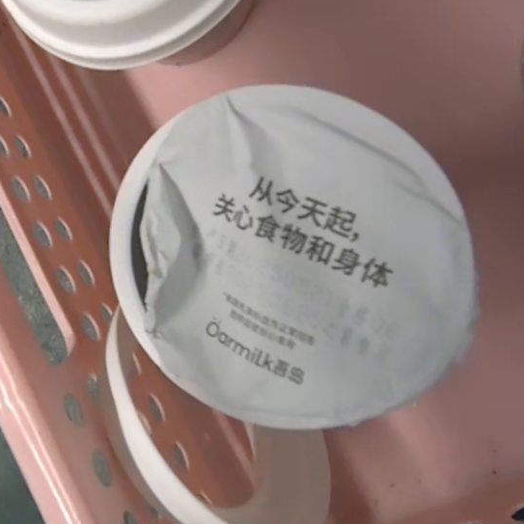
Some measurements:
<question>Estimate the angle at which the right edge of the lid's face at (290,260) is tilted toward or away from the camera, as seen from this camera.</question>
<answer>Away by 3°</answer>
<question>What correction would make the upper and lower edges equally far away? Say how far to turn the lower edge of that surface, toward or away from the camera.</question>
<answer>Turn it toward the camera by 2°</answer>
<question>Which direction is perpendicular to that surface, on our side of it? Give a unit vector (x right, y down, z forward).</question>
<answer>(0.01, 0.05, -1.00)</answer>
